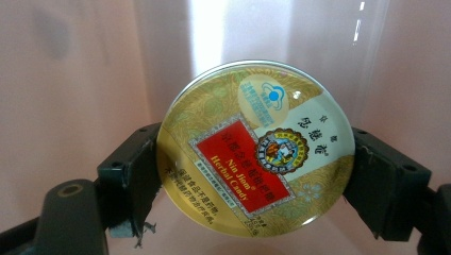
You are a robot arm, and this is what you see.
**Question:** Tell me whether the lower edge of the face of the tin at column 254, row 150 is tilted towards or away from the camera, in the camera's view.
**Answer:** away

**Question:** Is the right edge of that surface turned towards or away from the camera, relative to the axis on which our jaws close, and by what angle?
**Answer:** 3° towards

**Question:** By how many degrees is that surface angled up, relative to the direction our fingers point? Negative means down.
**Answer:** -1

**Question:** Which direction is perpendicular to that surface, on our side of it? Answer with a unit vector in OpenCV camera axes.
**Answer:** (-0.05, 0.32, -0.94)

